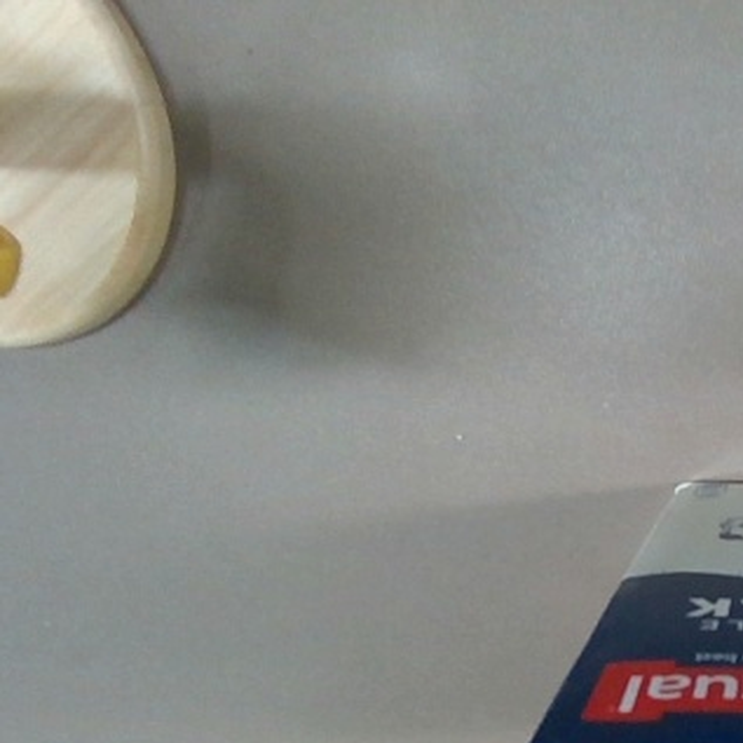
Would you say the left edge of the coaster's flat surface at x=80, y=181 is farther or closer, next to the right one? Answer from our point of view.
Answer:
farther
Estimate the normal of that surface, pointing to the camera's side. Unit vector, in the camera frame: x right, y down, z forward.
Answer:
(-0.34, 0.06, -0.94)
